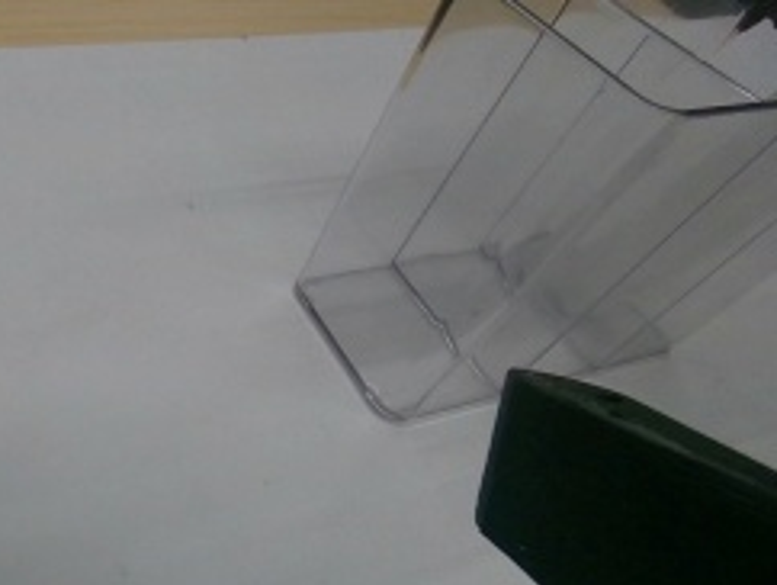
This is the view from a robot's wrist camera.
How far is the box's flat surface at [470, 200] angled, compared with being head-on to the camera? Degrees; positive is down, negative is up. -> 7
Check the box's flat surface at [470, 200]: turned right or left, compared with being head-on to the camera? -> Left
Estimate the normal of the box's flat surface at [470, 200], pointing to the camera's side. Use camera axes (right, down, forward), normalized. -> x=-0.75, y=0.16, z=-0.64
